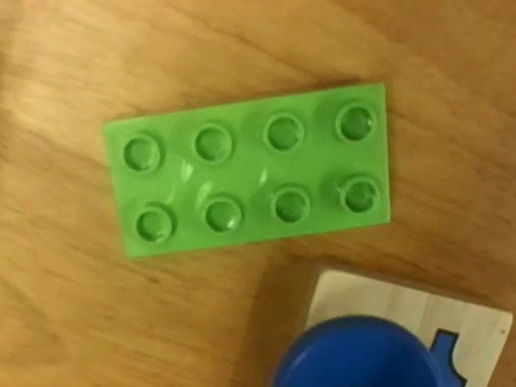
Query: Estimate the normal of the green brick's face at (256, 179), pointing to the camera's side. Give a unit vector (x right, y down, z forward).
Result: [0.07, 0.16, -0.99]
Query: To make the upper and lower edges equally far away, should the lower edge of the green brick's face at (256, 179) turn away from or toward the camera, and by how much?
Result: turn it 8 deg toward the camera
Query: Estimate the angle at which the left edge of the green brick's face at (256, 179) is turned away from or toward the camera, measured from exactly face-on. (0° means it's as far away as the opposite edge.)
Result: 4 deg toward the camera
